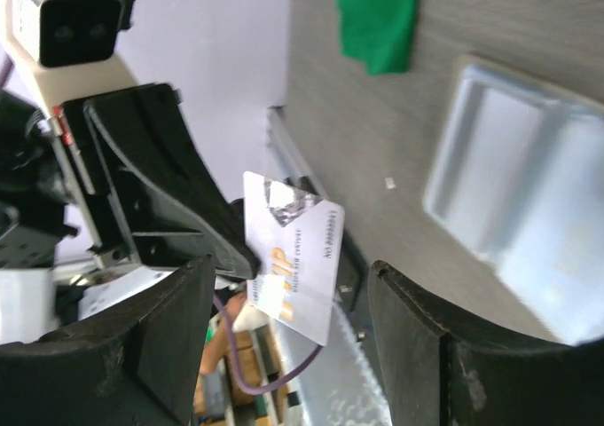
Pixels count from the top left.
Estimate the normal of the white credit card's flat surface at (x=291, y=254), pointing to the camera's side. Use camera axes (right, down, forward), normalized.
(-0.52, 0.38, -0.76)
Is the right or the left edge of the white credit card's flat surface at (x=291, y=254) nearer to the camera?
the right edge
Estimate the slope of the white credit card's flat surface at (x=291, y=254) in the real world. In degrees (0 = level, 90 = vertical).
41°
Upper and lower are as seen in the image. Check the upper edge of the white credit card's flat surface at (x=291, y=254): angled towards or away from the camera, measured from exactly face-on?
towards the camera
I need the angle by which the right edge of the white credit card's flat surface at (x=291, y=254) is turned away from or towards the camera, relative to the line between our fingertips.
32° towards the camera
